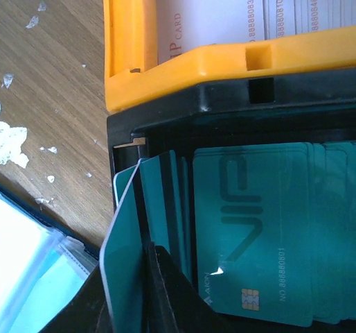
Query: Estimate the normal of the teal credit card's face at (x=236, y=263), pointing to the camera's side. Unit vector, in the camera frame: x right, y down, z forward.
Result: [-0.08, -0.01, -1.00]
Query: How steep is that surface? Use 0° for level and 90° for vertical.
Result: 6°.
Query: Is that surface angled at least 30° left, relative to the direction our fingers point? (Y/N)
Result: N
